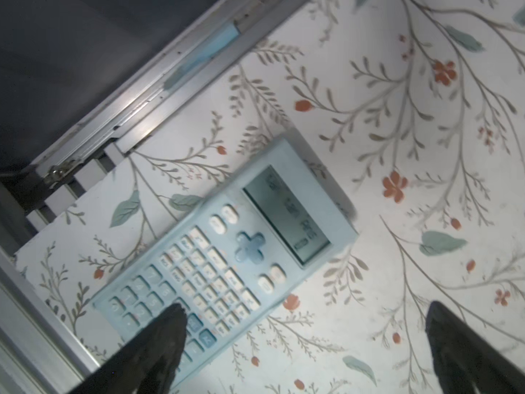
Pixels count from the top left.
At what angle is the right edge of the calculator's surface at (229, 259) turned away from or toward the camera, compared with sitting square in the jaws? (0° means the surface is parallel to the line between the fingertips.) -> 1° away from the camera
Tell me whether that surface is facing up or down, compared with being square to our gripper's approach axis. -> Up
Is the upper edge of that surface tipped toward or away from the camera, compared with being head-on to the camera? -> Toward the camera
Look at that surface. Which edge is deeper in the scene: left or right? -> The left edge
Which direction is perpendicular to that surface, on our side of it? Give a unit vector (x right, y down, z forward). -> (-0.14, 0.15, -0.98)
